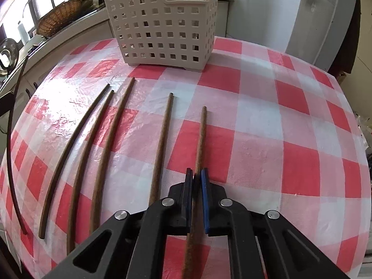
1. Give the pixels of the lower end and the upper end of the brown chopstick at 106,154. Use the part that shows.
94,234 and 134,77
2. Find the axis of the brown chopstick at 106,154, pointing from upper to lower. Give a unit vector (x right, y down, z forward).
(-0.06, 0.88, -0.47)
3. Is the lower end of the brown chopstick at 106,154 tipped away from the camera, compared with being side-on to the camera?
No
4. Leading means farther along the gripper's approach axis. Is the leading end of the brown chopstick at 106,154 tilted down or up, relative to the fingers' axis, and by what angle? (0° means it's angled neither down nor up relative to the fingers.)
Up by 46 deg
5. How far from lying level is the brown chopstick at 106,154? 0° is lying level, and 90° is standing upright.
1 deg
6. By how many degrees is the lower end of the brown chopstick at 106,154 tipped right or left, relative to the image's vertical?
Left by 14 deg
